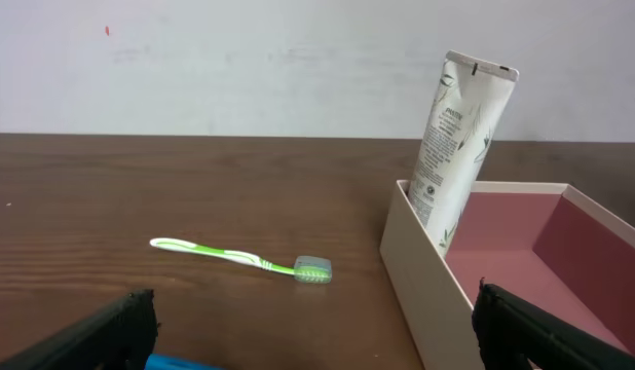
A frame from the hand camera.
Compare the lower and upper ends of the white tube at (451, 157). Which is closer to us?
The upper end.
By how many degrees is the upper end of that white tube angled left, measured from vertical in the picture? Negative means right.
-16
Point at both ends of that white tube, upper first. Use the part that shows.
(480, 55) and (423, 250)
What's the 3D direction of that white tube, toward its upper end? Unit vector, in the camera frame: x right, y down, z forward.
(0.13, -0.92, -0.38)
